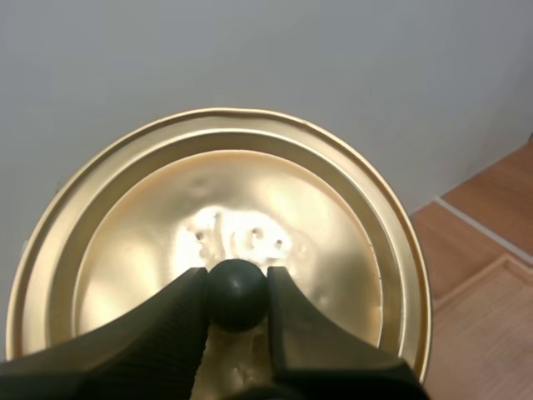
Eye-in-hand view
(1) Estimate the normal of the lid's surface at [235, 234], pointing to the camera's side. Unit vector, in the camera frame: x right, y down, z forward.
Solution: x=0.08, y=-0.22, z=-0.97
